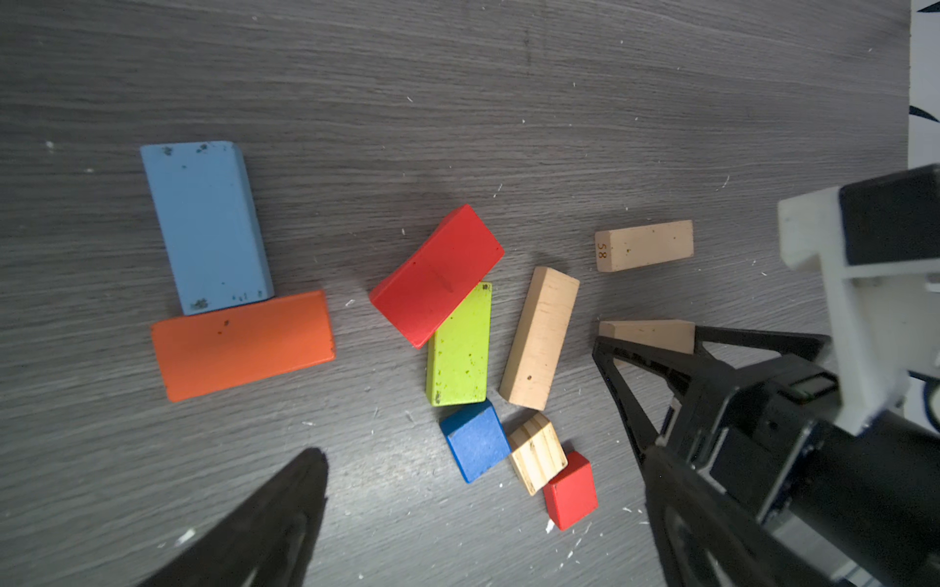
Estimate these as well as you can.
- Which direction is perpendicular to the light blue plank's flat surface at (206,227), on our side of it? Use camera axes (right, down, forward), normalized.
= (0.33, 0.09, -0.94)
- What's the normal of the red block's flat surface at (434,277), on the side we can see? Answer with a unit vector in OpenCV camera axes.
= (0.35, 0.09, -0.93)
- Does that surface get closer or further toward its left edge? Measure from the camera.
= closer
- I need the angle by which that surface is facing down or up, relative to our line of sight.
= down by 3°
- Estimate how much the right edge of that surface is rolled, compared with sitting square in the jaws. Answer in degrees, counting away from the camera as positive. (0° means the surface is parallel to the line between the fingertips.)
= 22
